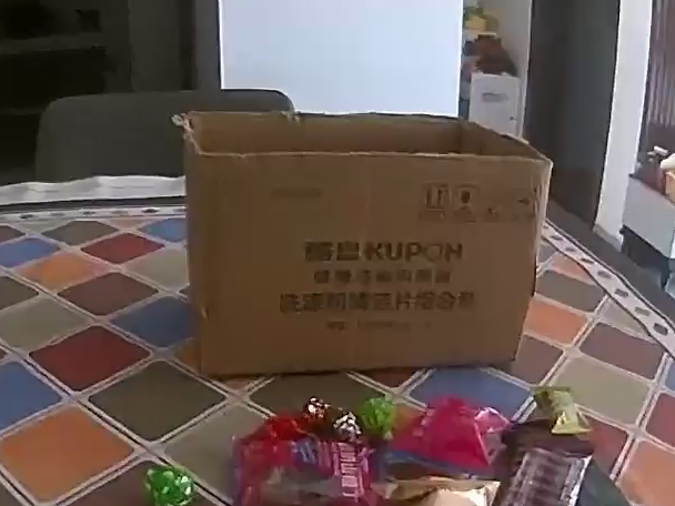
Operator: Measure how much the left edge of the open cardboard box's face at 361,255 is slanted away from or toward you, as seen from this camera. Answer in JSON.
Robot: {"direction": "toward", "degrees": 15}
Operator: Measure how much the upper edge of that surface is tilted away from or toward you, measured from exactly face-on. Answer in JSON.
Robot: {"direction": "toward", "degrees": 23}
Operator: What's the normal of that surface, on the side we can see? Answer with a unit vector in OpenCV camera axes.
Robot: [0.20, 0.37, -0.91]
